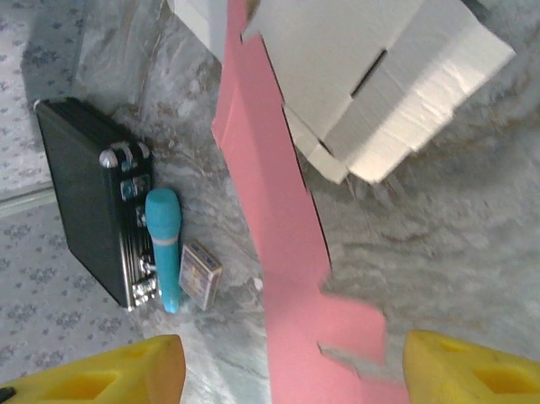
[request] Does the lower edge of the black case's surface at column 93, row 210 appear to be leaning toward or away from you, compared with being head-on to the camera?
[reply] Away from me.
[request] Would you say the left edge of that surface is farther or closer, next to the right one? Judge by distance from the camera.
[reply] Farther.
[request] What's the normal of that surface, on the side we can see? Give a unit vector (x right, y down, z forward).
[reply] x=-0.65, y=0.34, z=-0.68
